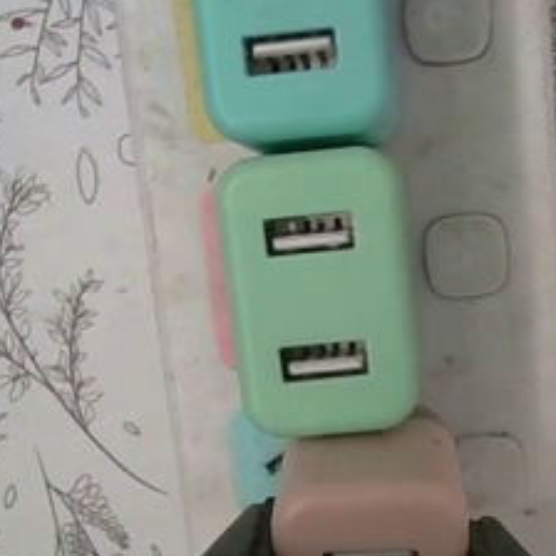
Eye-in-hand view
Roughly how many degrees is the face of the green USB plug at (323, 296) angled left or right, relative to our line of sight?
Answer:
Left by 5 degrees.
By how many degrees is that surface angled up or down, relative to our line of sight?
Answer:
Down by 5 degrees.
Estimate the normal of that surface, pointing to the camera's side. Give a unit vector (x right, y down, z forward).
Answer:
(-0.13, 0.07, -0.99)
